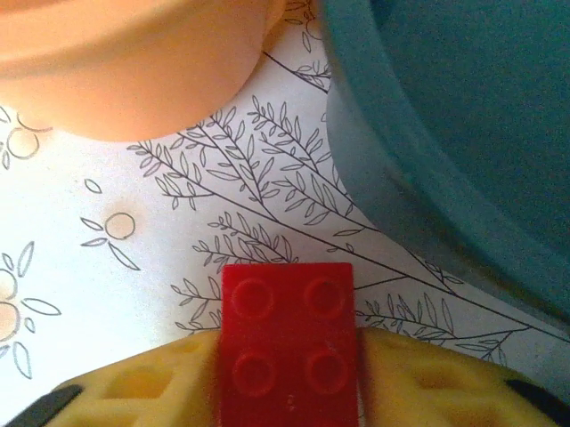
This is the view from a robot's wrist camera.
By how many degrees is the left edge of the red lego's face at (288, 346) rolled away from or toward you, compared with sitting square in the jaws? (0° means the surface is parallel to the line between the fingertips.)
Toward by 1 degree.
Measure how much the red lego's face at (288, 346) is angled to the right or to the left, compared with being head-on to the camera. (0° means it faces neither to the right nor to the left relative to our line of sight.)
Right by 1 degree.
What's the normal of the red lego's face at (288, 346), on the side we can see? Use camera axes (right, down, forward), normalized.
[0.01, -0.13, -0.99]
